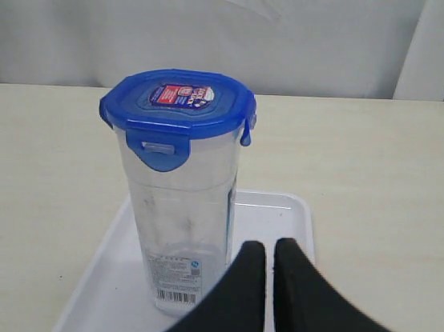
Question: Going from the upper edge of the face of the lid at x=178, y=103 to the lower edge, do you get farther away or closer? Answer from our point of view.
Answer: Closer.

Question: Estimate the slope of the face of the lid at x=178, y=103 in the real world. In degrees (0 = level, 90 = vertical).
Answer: 2°.

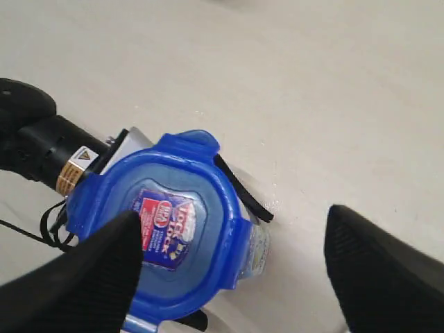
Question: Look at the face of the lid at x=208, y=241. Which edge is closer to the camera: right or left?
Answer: Right.

